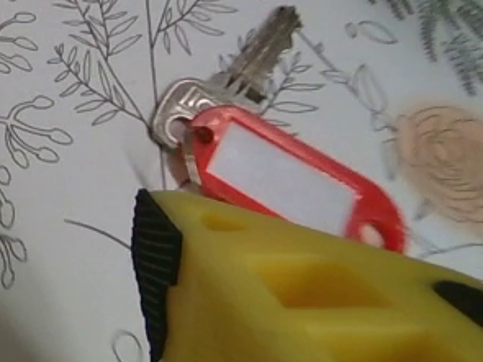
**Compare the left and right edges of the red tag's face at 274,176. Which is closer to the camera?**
left

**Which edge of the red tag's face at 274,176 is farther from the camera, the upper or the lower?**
upper

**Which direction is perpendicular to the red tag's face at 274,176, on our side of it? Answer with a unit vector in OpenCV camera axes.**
(0.39, -0.25, -0.89)

